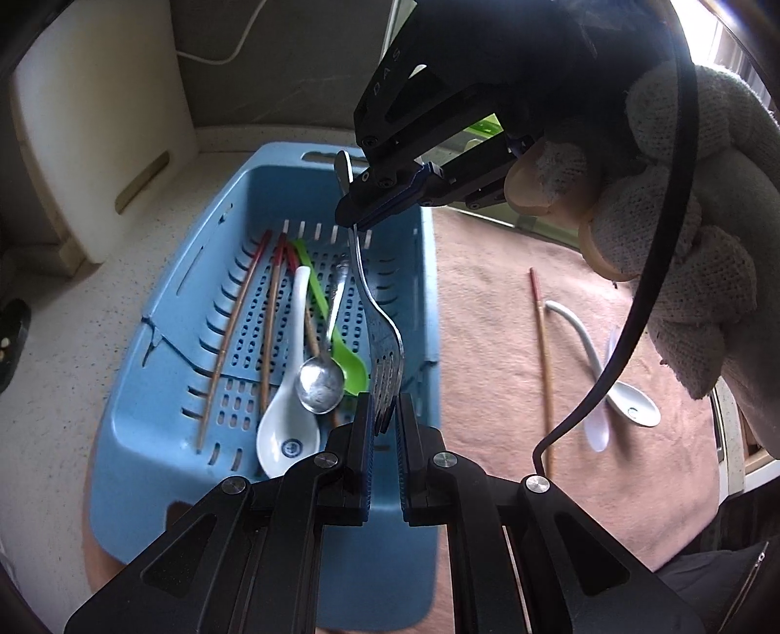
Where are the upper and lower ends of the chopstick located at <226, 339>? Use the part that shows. <269, 229> and <198, 452>
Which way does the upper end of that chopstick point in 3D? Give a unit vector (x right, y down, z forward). x=0.04, y=-0.84, z=0.54
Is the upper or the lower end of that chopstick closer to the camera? lower
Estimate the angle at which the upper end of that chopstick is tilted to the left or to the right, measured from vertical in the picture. right by 18°
